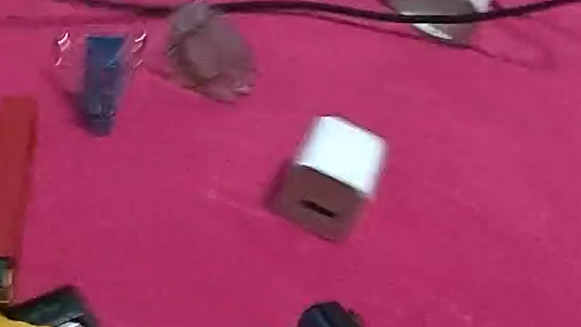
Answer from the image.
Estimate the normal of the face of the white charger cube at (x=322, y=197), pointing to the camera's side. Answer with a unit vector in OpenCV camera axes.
(-0.27, 0.53, -0.81)
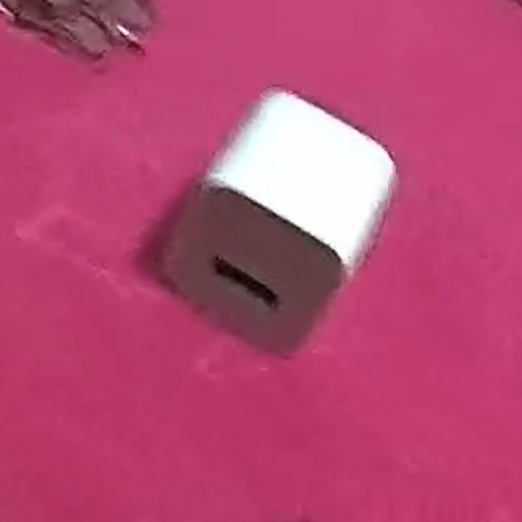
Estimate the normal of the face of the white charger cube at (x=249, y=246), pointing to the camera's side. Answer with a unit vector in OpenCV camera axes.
(-0.34, 0.53, -0.78)
